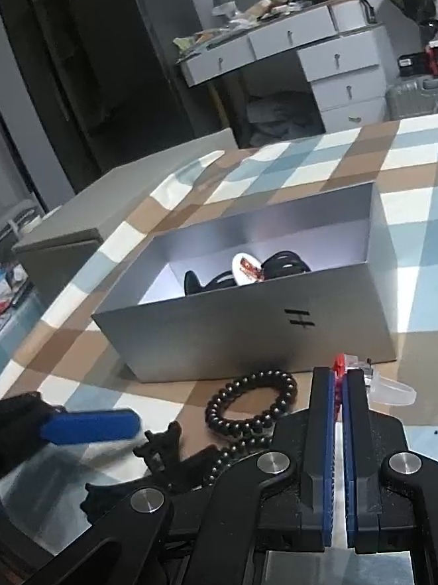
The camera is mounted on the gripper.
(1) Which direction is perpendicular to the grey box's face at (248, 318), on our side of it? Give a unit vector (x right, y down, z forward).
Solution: [-0.34, 0.60, -0.72]
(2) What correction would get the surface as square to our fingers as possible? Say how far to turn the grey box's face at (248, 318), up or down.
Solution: Turn it 20° up
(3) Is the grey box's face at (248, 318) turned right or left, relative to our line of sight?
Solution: Left
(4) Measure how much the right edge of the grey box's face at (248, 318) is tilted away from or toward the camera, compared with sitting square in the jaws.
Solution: 7° toward
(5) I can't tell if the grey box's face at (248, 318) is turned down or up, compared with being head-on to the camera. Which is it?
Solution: Down
